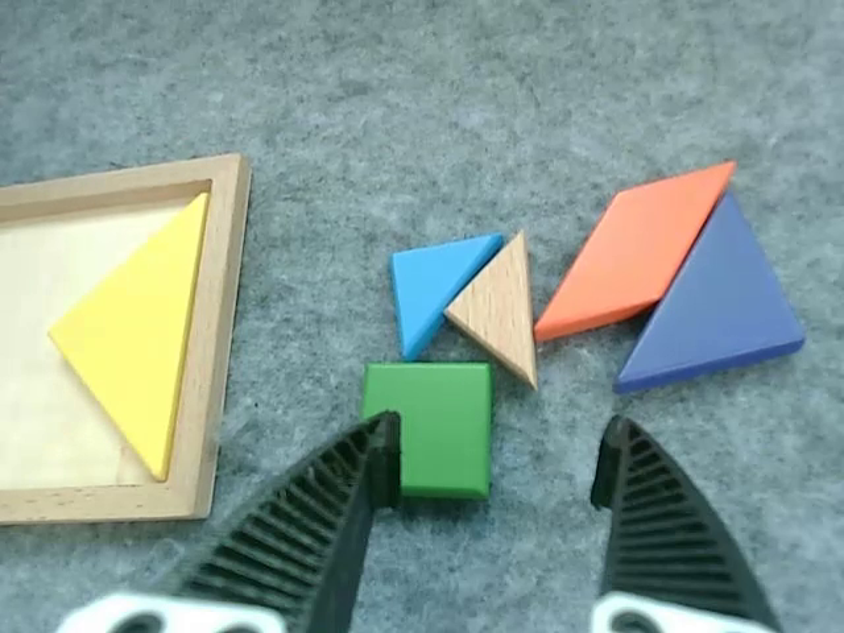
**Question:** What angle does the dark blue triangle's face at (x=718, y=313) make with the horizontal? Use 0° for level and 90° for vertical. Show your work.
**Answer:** Normal (right, down, forward): x=-0.24, y=-0.40, z=-0.88
Up: x=-0.22, y=-0.39, z=-0.89
Result: 1 degree

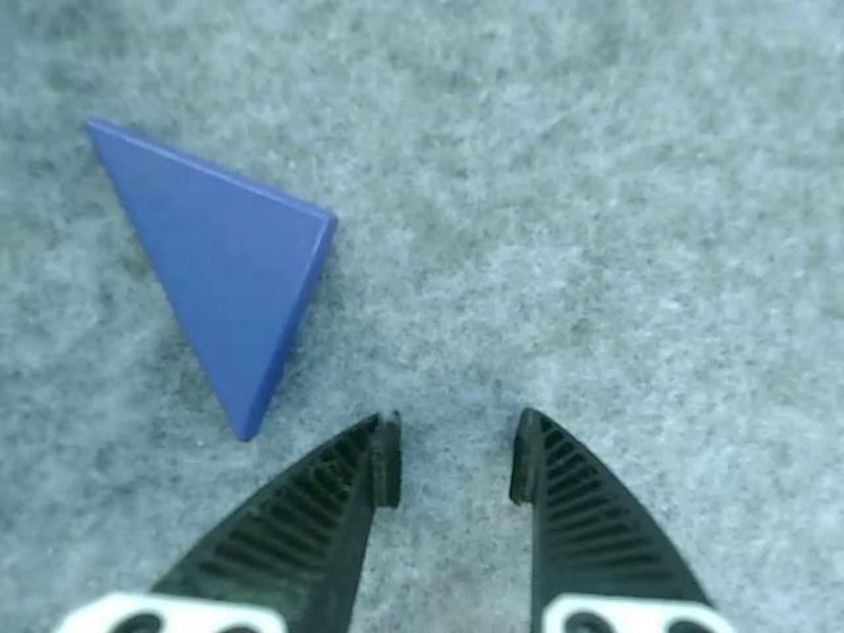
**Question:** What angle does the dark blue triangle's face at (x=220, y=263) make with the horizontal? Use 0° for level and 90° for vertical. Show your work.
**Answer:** Normal (right, down, forward): x=0.01, y=0.10, z=-0.99
Up: x=-0.02, y=0.10, z=-1.00
Result: 2 degrees

